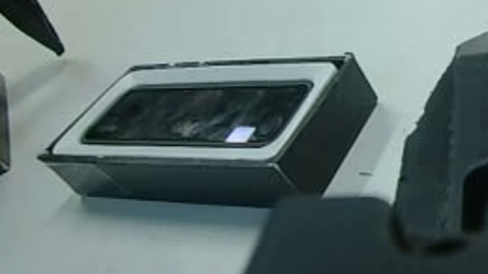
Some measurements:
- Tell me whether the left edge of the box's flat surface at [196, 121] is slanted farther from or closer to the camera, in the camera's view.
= farther
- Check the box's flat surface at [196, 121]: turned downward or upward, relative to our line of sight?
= up
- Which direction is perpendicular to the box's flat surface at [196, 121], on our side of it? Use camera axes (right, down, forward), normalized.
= [-0.52, -0.66, -0.53]
